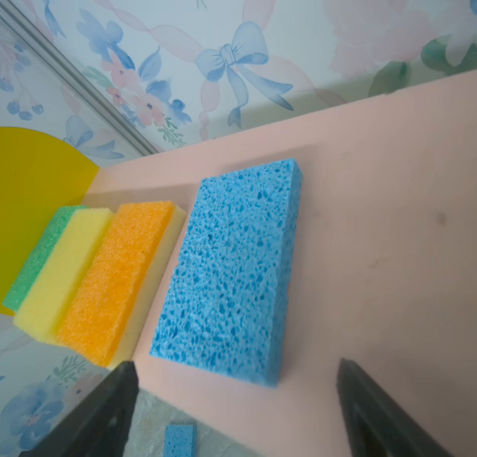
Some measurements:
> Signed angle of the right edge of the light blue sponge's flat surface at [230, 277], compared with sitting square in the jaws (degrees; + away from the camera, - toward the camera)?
-30
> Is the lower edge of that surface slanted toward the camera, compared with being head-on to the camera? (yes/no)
Yes
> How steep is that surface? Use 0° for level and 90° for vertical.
1°
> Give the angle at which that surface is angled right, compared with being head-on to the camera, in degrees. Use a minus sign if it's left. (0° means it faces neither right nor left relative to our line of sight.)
-32
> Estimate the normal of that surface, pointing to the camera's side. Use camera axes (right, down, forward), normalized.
[-0.48, -0.47, -0.74]
